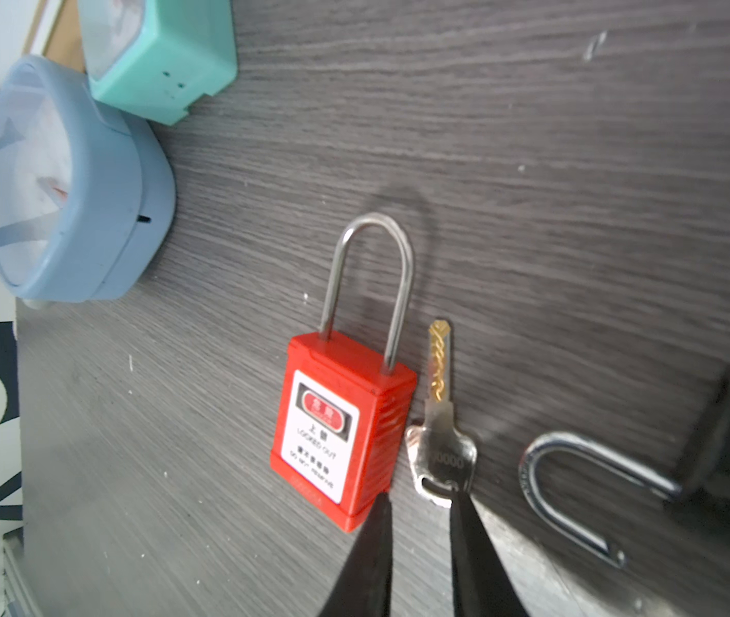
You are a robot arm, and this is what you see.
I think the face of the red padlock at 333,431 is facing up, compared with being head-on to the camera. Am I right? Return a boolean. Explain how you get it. Normal (right, down, forward): [-0.63, 0.07, -0.77]
Result: False
